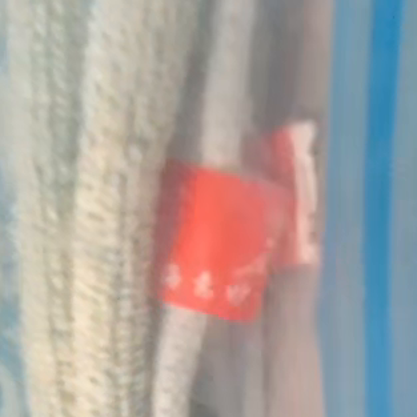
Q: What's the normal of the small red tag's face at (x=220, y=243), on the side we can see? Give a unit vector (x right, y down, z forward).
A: [-0.65, 0.07, -0.76]
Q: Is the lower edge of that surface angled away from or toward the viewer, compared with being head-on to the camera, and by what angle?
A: 7 degrees away from the viewer
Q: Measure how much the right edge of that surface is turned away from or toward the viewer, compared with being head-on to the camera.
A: 40 degrees toward the viewer
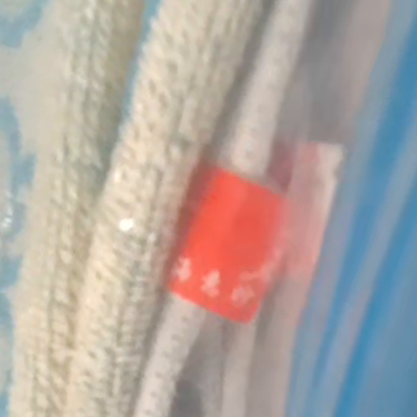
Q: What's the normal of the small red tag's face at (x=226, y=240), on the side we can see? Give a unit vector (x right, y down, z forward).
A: [-0.29, 0.10, -0.95]
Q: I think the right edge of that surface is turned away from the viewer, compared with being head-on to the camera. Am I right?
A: no
